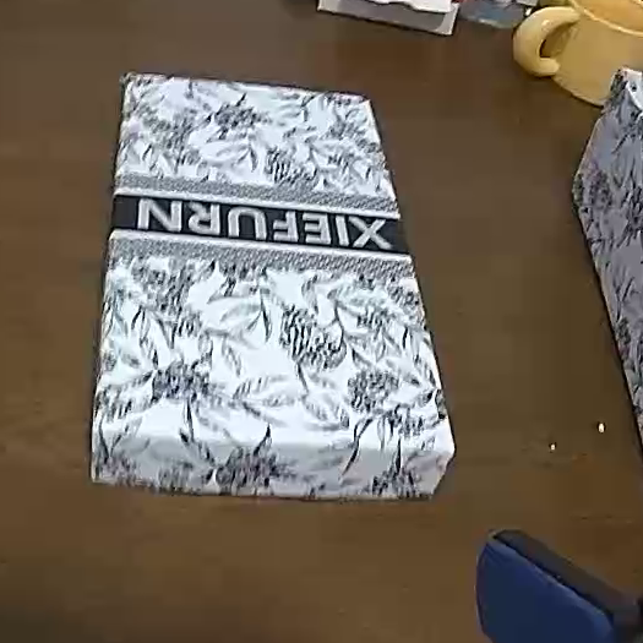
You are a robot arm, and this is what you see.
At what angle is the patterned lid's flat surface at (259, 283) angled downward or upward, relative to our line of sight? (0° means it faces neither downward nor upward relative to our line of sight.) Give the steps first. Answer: Normal (right, down, forward): x=0.21, y=-0.68, z=-0.70
Result: 46° up
